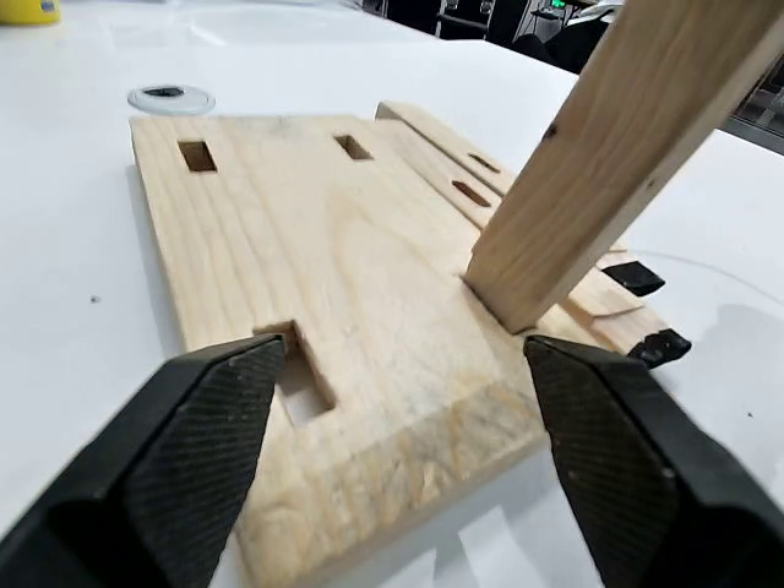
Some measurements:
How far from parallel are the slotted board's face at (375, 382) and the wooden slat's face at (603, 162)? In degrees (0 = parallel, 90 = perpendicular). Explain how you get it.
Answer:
Normal (right, down, forward): (0.24, -0.70, -0.67)
Other normal: (-0.78, 0.15, -0.61)
Result: 83 degrees
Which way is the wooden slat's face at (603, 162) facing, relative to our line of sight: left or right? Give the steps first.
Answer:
Normal (right, down, forward): (-0.78, 0.15, -0.61)
Result: left
